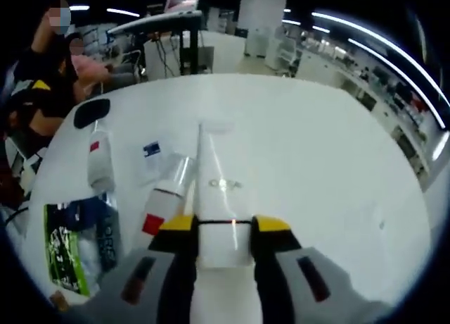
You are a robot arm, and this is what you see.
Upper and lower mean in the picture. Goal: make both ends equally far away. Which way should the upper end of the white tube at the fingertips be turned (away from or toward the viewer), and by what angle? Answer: turn it 46° toward the viewer
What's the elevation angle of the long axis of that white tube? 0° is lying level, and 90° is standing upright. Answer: 10°
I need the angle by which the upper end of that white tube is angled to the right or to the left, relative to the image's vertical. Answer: 5° left
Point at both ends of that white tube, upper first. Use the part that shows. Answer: (215,122) and (228,267)
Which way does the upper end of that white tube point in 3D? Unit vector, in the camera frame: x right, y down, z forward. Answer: [-0.09, -0.67, 0.73]
